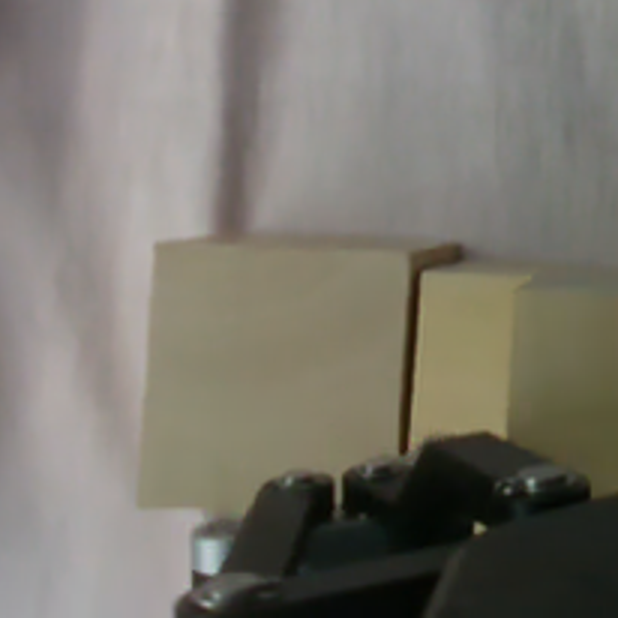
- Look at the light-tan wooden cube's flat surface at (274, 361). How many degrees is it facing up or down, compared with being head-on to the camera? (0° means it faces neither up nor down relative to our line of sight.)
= 7° down.
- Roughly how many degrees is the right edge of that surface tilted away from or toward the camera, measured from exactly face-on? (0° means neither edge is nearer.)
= 17° toward the camera.
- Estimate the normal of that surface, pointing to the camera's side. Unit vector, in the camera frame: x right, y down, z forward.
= (-0.27, 0.08, -0.96)
